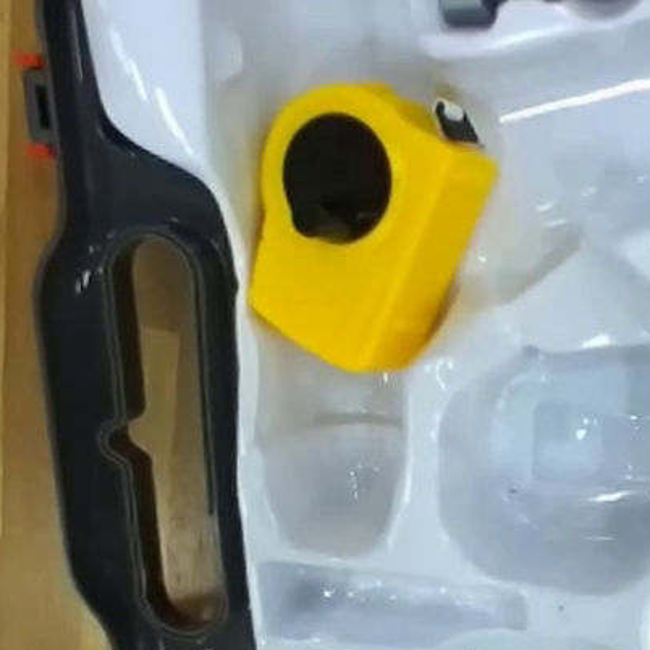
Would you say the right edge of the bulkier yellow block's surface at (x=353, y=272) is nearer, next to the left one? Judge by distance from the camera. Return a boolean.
True
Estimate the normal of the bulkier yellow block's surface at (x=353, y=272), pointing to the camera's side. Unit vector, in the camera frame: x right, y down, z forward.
[-0.50, 0.03, -0.86]
